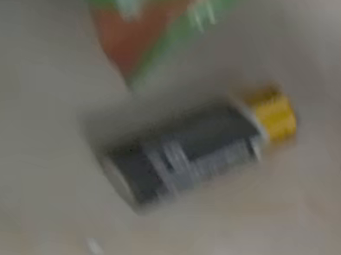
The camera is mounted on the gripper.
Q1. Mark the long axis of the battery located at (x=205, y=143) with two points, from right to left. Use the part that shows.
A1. (x=292, y=104) and (x=112, y=185)

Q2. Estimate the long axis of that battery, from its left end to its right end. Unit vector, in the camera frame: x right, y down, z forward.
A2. [0.84, -0.44, 0.31]

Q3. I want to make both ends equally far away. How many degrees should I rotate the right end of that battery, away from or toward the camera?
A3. turn it toward the camera by 20 degrees

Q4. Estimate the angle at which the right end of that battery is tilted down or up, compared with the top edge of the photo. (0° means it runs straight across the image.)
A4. up by 24 degrees

